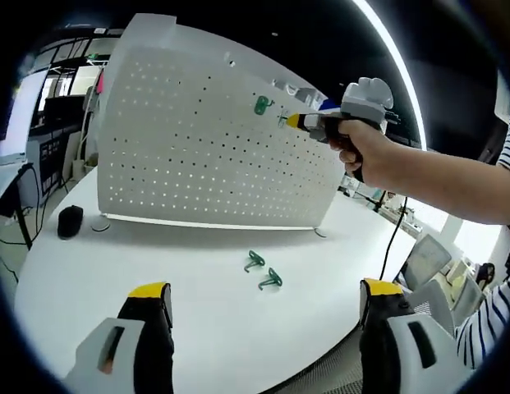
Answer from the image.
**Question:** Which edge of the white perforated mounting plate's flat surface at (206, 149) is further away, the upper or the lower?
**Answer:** lower

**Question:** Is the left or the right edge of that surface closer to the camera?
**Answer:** left

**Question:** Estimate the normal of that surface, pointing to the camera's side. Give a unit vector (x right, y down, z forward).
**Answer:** (0.42, 0.43, -0.80)

